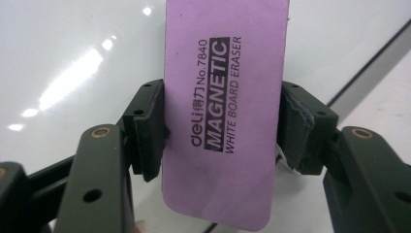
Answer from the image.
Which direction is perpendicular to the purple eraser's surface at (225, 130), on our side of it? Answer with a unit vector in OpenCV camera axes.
x=-0.25, y=0.11, z=-0.96
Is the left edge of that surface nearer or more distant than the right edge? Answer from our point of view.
More distant.
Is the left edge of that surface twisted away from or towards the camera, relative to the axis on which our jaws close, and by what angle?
Away by 15°.
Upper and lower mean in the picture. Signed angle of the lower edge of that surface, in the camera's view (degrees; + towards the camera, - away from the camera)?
-10
